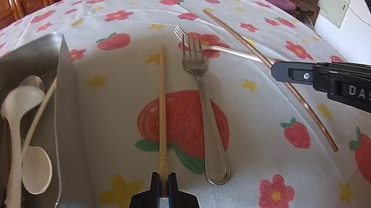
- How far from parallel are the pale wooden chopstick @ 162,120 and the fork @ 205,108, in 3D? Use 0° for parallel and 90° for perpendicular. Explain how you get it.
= Ends: upper 162,43; lower 163,197
Axis, lower to upper (right, down, forward): (-0.08, -0.74, 0.67)
Other ends: upper 185,34; lower 220,184
Other axis, lower to upper: (-0.12, -0.75, 0.65)
Result: 2 deg
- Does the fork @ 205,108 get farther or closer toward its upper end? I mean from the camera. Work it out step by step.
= Ends: upper 185,34; lower 220,184
Axis, lower to upper (right, down, forward): (-0.12, -0.75, 0.65)
Result: farther
